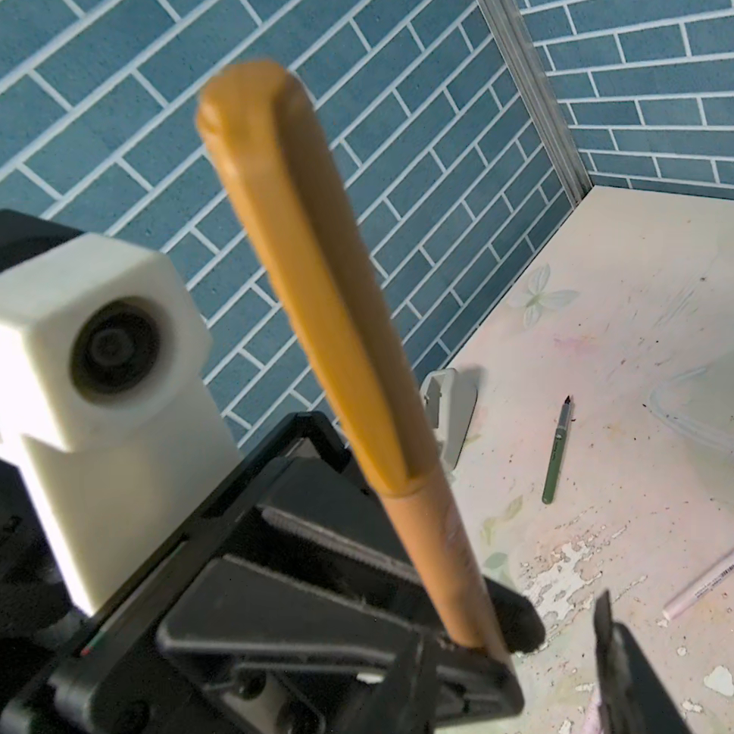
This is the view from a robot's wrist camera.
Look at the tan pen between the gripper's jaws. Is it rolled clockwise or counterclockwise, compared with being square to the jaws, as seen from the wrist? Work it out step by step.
Ends: lower (489, 671); upper (233, 66)
Axis, upper to lower (right, down, forward): x=0.33, y=0.77, z=0.55
Fingers: x=0.23, y=-0.46, z=0.86
Result: counterclockwise
